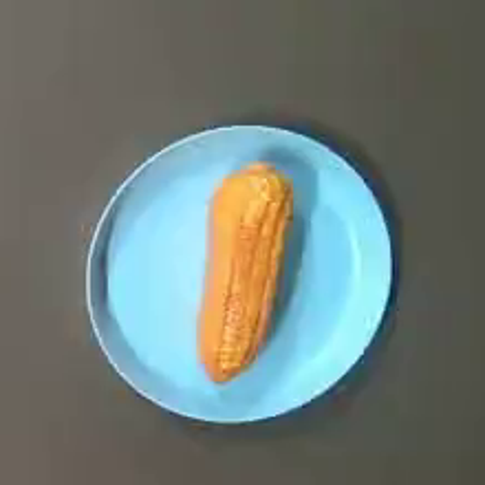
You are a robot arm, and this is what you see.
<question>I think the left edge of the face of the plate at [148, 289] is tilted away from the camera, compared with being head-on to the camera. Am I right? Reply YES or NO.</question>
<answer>NO</answer>
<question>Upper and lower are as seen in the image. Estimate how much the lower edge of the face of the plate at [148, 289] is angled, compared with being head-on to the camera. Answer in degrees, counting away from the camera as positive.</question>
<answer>6</answer>
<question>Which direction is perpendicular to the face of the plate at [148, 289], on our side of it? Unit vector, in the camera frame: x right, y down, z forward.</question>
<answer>[0.40, 0.06, -0.92]</answer>
